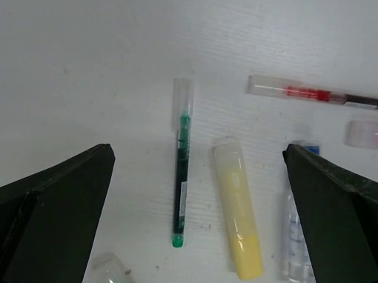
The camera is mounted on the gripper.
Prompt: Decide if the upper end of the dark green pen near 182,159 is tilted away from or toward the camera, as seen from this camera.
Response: Toward.

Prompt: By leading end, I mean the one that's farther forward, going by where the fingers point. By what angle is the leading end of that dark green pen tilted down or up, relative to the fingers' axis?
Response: Up by 44°.

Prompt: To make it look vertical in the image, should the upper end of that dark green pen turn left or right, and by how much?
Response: Turn it left by 3°.

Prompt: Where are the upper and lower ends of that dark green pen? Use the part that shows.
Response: 186,78 and 178,247

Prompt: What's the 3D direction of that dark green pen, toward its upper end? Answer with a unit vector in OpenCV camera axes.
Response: (0.05, -0.98, -0.18)

